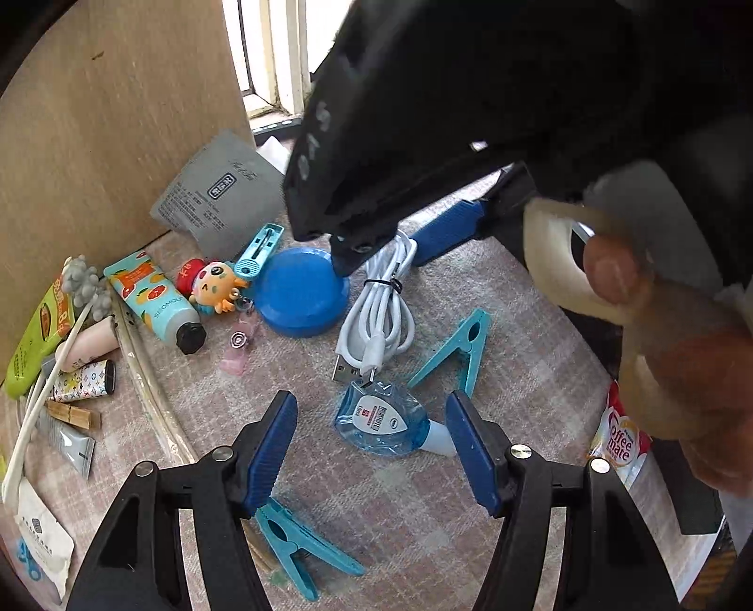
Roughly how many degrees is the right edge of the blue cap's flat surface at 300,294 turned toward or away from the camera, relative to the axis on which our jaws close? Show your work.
Normal (right, down, forward): (0.12, -0.46, -0.88)
Line between the fingertips: (1.00, 0.01, 0.03)
Result: Away from the camera by 5 deg.
